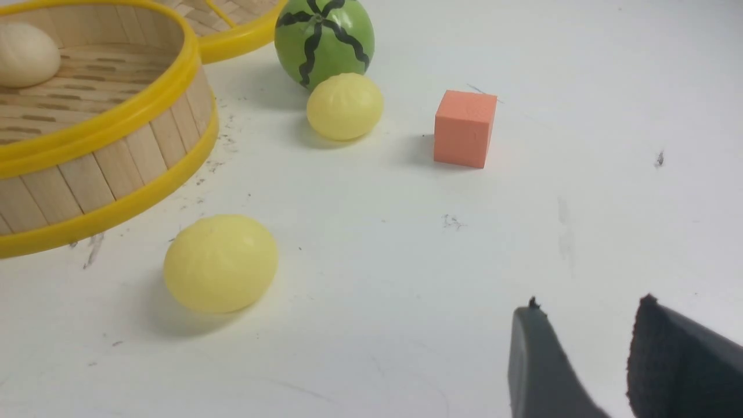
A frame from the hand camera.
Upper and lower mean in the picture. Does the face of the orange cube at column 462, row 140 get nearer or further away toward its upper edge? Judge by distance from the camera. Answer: Nearer
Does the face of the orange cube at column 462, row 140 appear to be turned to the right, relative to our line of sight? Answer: No
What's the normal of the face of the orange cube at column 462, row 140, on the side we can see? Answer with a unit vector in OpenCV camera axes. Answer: x=-0.28, y=0.67, z=-0.69
